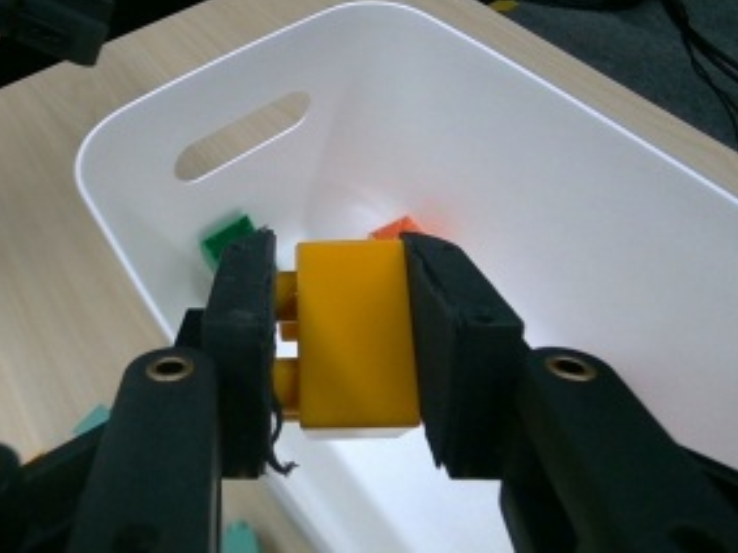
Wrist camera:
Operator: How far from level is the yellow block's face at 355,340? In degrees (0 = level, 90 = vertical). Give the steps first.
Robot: Normal (right, down, forward): [0.11, -0.35, -0.93]
Up: [0.07, -0.53, -0.85]
Result: 11 deg
